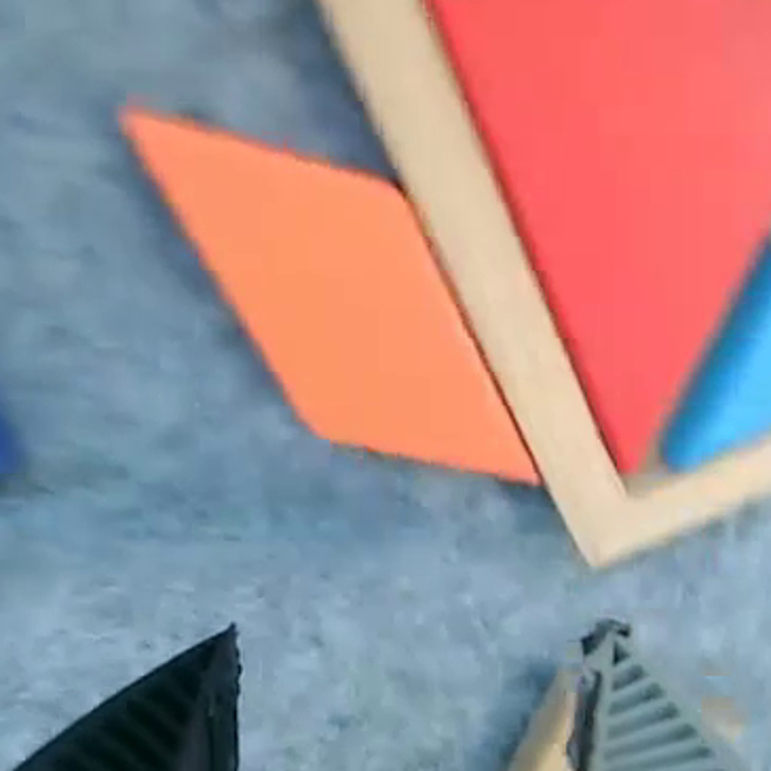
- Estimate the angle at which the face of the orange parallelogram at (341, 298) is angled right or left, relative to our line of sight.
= 5 degrees right.
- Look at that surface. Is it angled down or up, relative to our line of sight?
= Down.
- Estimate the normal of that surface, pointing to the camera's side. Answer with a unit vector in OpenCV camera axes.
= x=0.13, y=0.38, z=-0.92
